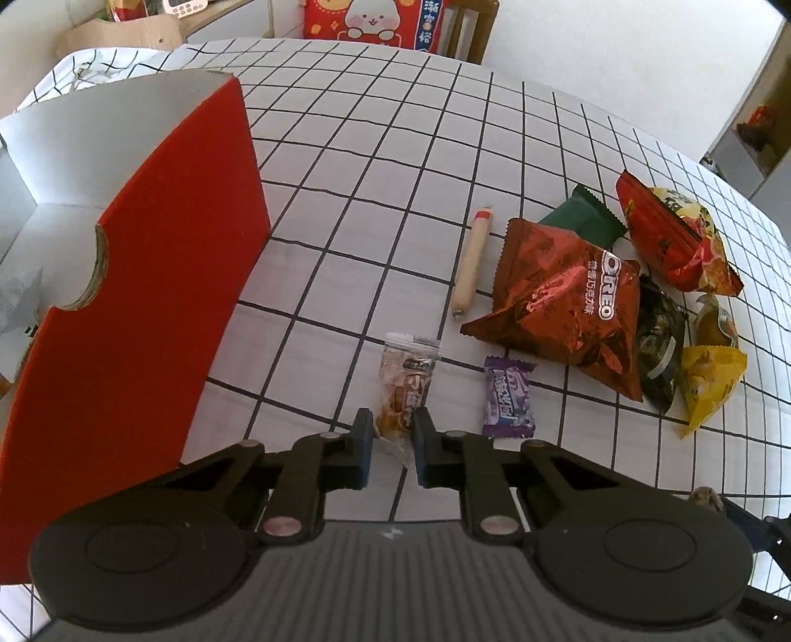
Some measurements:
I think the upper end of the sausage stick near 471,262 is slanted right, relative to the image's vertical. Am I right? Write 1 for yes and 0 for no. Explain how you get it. Ends: upper 485,207; lower 455,318
Result: 1
